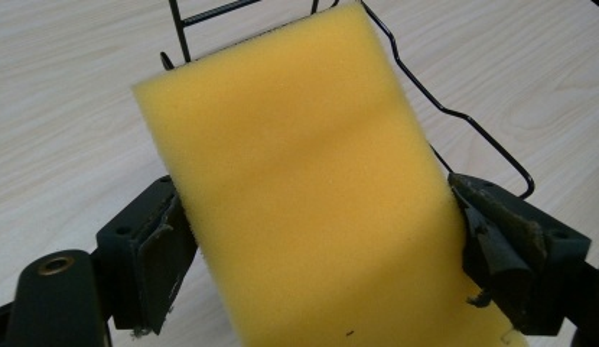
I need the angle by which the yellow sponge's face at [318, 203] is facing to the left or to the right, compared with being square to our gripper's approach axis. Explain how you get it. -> Normal (right, down, forward): (0.12, -0.06, -0.99)
Fingers: (-0.02, -0.30, 0.95)
Result: 6° right
